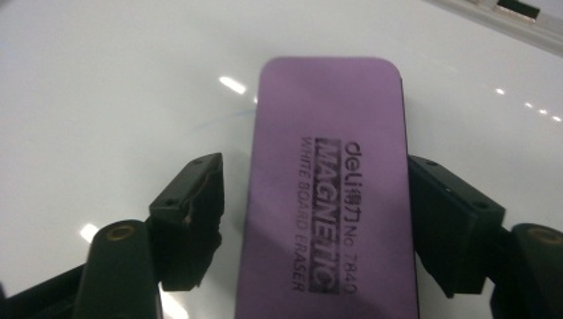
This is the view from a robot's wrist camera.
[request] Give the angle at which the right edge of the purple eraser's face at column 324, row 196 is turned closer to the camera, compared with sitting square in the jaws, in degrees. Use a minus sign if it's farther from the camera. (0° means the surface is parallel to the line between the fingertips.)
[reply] 5
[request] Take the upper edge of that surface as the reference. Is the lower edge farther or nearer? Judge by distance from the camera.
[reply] Nearer
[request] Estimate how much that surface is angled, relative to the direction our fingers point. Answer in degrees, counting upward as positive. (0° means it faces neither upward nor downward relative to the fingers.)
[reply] 35
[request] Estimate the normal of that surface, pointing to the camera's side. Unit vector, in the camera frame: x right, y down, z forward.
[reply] x=-0.08, y=-0.30, z=-0.95
